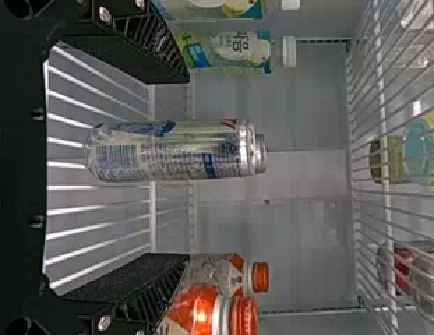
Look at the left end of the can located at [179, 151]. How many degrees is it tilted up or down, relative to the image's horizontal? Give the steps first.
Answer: Ends: left [86, 156]; right [256, 146]
Result: 3 degrees down.
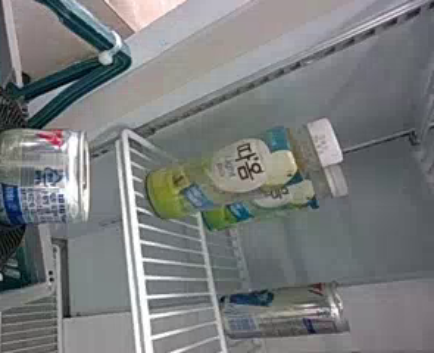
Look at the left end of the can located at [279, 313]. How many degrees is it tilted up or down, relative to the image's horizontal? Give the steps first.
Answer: Ends: left [222, 318]; right [343, 306]
Result: 6 degrees down.
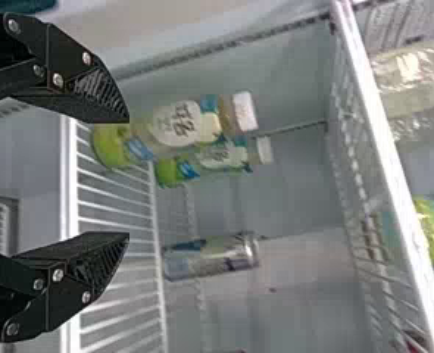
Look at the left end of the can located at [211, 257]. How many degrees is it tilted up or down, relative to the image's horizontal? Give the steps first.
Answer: Ends: left [162, 264]; right [258, 249]
Result: 9 degrees down.
